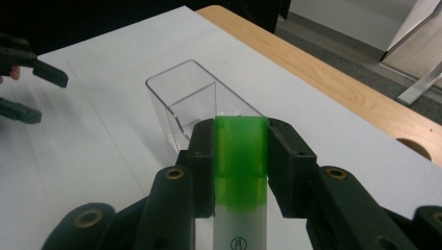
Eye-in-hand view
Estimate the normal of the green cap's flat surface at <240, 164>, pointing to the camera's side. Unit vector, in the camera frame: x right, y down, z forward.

[0.01, -0.11, -0.99]

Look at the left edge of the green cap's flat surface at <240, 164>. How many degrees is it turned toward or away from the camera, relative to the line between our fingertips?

0 deg.

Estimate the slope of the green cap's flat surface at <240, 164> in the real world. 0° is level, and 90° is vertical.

33 deg.

